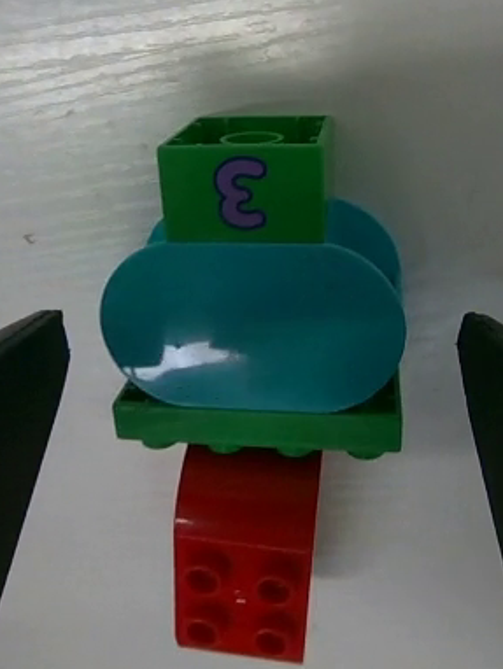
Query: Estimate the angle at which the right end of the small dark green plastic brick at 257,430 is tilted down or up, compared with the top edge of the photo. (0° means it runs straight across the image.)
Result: 3° down
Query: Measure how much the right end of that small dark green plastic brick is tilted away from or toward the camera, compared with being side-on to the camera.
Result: 9° toward the camera
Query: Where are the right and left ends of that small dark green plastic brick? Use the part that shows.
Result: 400,437 and 112,423
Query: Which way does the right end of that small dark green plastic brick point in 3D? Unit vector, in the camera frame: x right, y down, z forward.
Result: x=0.99, y=0.03, z=-0.16
